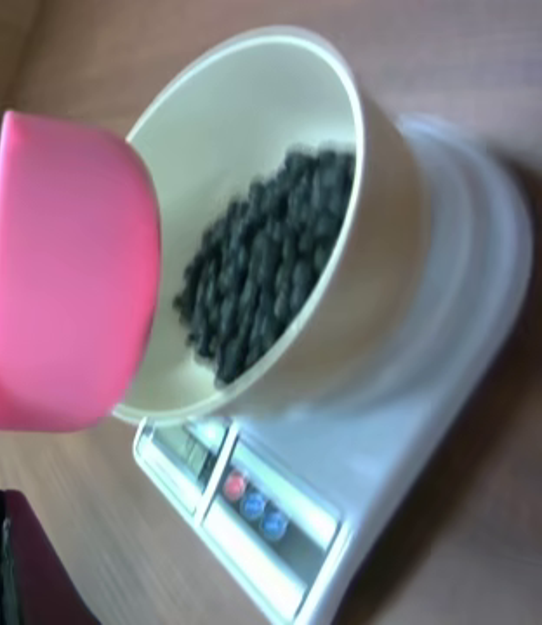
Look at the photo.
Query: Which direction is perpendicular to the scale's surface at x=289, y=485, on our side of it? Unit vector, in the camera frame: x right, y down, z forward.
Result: (-0.70, -0.16, -0.70)
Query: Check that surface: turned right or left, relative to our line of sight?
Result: Left
